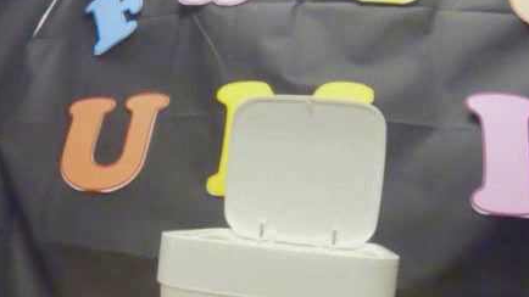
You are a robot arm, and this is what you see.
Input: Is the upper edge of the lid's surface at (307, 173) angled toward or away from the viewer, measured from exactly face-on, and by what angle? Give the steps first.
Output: Normal (right, down, forward): [-0.20, -0.10, -0.97]
Result: Away from the viewer by 2°
